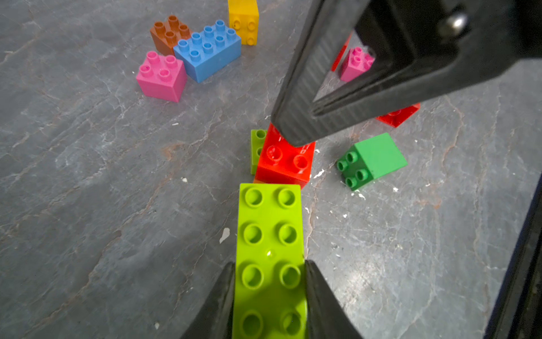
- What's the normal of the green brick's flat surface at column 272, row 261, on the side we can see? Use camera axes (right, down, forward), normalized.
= x=0.11, y=-0.37, z=-0.92
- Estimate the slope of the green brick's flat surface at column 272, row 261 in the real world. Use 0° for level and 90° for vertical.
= 3°.
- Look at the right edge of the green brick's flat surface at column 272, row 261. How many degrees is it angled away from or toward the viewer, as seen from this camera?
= 7° away from the viewer.
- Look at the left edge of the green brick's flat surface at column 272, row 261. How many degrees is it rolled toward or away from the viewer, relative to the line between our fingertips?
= 6° toward the viewer.
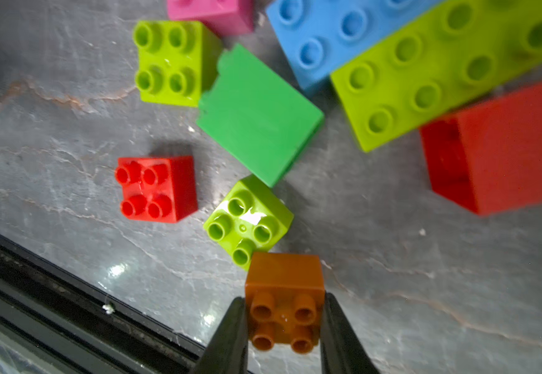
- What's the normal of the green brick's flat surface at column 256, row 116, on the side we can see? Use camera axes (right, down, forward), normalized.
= x=-0.25, y=0.20, z=-0.95
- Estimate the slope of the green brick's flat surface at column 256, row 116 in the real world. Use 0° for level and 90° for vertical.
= 1°.
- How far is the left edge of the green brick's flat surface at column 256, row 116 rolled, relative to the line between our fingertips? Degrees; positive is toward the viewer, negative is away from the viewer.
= -11
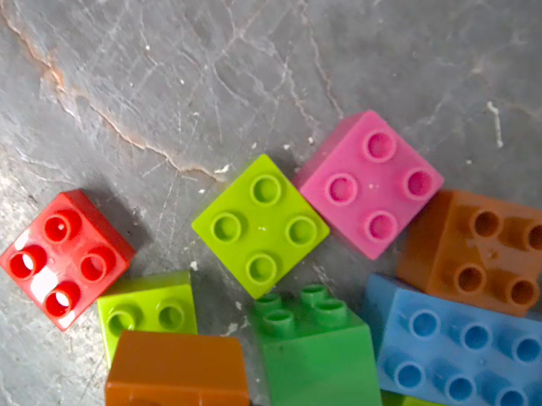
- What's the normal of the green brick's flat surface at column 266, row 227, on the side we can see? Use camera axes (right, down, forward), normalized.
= x=0.16, y=0.07, z=-0.98
